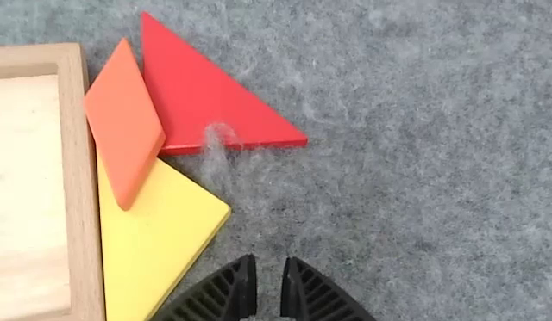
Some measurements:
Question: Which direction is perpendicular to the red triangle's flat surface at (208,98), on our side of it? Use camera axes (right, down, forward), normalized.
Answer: x=0.12, y=-0.40, z=-0.91

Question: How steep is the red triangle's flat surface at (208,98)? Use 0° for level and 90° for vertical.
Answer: 1°

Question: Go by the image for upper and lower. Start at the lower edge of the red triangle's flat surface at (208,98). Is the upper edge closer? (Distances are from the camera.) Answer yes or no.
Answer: no

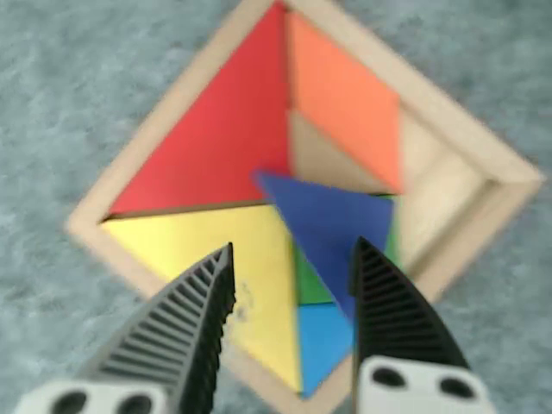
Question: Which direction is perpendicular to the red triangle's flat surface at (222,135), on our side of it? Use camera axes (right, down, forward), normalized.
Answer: x=-0.08, y=0.06, z=-0.99

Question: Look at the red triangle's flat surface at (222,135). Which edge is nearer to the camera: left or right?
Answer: the right edge

